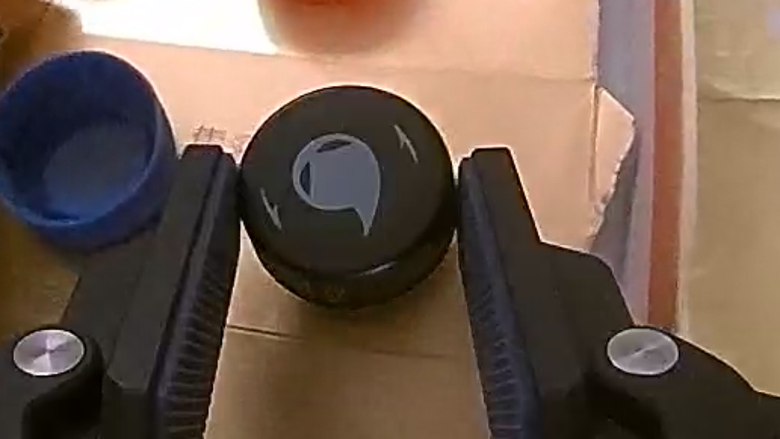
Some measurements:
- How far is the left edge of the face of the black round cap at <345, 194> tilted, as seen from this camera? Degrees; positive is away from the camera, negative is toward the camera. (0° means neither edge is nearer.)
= 7
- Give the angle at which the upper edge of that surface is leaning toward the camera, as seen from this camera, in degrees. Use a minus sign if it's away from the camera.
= -20
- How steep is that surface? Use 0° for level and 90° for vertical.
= 7°
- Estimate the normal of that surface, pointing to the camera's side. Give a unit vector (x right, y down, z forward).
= (-0.08, -0.31, -0.95)
